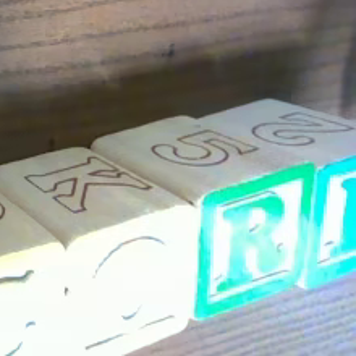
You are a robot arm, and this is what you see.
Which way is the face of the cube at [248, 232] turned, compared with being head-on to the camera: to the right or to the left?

to the right

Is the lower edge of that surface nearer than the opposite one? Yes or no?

no

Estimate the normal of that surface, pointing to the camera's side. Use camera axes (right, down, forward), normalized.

x=0.72, y=0.35, z=-0.60

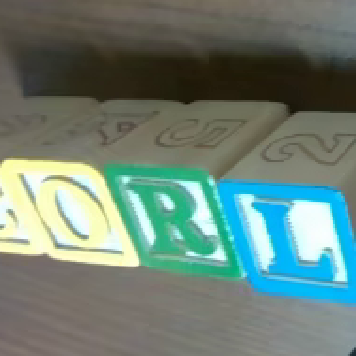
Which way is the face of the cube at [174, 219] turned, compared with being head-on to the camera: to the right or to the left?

to the left

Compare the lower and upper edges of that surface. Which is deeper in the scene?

the lower edge

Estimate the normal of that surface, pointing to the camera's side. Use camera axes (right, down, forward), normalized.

x=-0.62, y=0.52, z=-0.59

